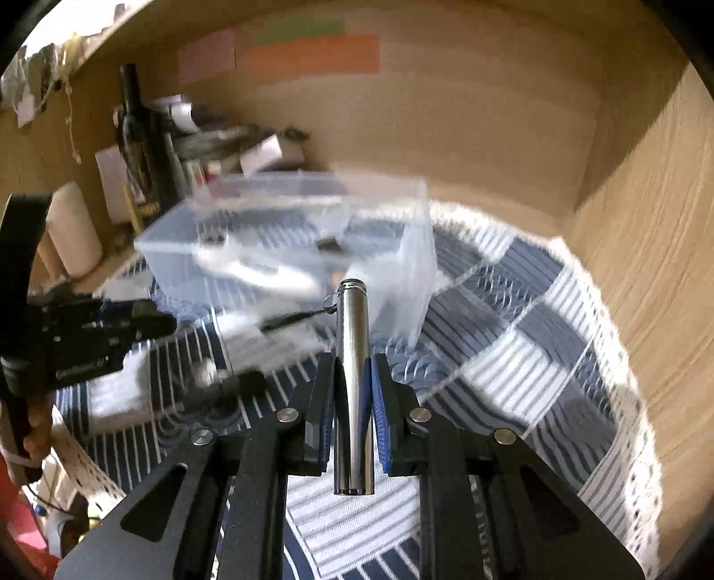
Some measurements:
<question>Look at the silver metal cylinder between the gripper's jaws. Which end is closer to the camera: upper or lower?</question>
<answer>the lower end</answer>
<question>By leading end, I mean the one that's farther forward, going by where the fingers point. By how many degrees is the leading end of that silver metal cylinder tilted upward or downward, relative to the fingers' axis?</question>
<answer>38° upward</answer>
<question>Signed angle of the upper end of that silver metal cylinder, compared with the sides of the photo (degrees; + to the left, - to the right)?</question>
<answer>0</answer>
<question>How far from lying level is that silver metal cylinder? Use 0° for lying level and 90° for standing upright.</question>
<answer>9°</answer>
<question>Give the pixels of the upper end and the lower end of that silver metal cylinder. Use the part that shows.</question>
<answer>(353, 279) and (353, 495)</answer>
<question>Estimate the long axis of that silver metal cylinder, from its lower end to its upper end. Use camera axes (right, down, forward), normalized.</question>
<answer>[-0.01, -0.78, 0.62]</answer>
